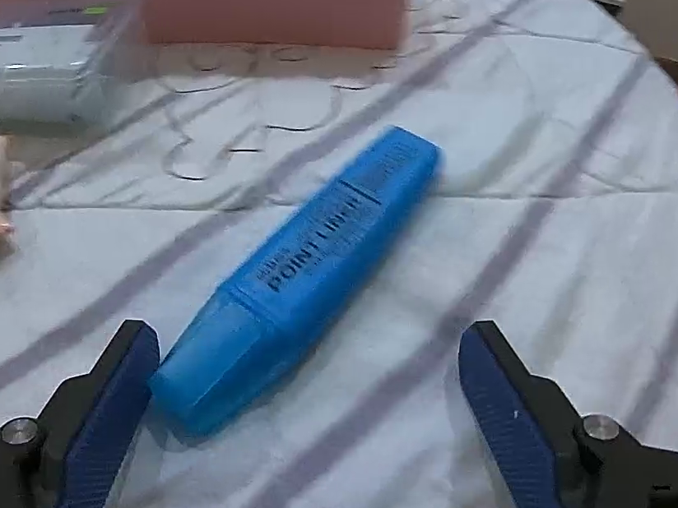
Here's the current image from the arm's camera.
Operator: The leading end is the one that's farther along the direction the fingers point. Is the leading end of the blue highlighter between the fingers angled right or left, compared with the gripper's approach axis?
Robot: Right
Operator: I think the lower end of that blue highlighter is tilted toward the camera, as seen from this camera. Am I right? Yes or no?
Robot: Yes
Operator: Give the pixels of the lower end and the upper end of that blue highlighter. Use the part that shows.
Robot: x=171, y=418 and x=427, y=139
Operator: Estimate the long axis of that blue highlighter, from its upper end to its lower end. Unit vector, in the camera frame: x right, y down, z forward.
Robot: (-0.57, 0.64, -0.52)
